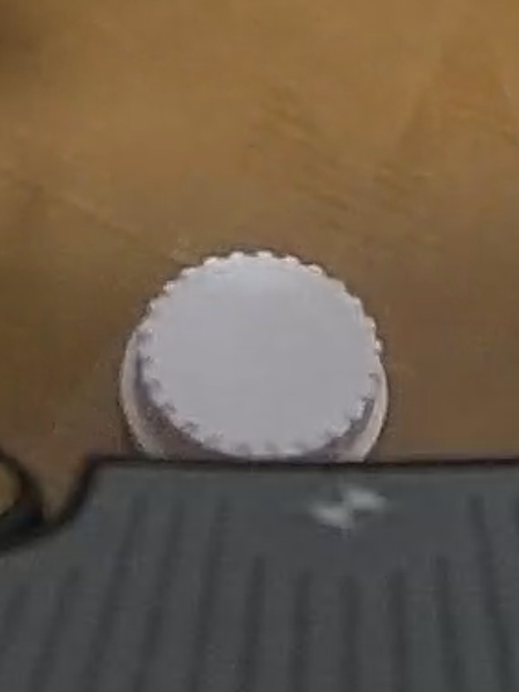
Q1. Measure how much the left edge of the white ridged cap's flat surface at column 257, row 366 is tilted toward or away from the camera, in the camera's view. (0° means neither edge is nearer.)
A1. 4 degrees toward the camera.

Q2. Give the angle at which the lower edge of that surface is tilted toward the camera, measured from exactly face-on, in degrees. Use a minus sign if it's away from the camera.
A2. 26

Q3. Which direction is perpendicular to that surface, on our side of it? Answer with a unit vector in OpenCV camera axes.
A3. x=0.06, y=-0.45, z=-0.89

